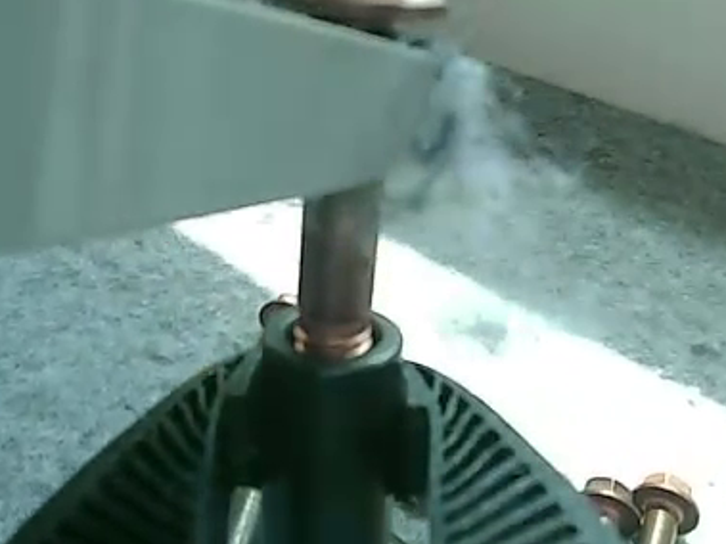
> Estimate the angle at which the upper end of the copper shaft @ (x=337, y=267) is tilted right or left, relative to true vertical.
right by 5 degrees
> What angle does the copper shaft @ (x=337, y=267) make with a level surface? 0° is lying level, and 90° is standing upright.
75 degrees
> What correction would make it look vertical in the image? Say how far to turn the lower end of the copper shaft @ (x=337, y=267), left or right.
turn it right by 8 degrees
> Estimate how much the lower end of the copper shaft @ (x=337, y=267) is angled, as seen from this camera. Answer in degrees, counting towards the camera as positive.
-23
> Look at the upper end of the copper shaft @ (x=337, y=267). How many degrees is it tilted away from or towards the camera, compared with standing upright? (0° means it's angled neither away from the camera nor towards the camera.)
away from the camera by 14 degrees
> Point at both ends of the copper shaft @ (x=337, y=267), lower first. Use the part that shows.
(x=325, y=357) and (x=349, y=179)
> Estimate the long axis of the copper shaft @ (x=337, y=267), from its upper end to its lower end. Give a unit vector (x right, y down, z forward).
x=-0.13, y=0.91, z=0.39
